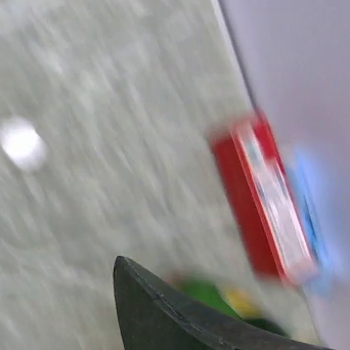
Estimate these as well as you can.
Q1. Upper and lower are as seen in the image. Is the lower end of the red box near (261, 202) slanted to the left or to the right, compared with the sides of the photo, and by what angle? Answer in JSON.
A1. {"direction": "right", "degrees": 20}

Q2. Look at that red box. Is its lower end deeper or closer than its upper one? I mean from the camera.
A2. Deeper.

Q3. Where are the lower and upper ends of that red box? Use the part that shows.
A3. (291, 285) and (233, 123)

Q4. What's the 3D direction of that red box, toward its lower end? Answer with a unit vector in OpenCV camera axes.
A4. (0.36, 0.91, 0.23)

